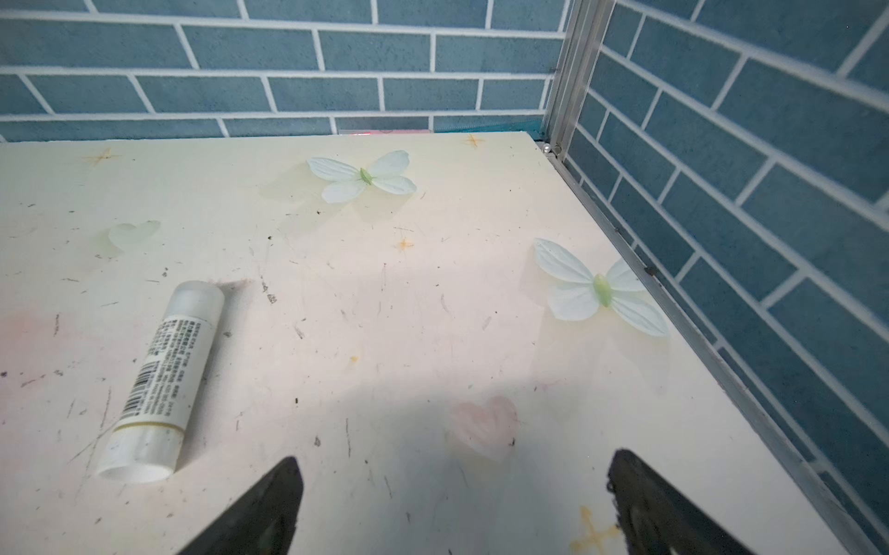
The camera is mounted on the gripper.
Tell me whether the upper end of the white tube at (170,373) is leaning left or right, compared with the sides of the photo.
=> Right.
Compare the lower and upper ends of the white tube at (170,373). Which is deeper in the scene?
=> Upper.
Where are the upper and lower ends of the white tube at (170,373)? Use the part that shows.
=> (202,281) and (131,482)
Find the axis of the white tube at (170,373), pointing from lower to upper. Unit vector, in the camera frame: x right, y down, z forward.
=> (-0.19, -0.73, 0.65)
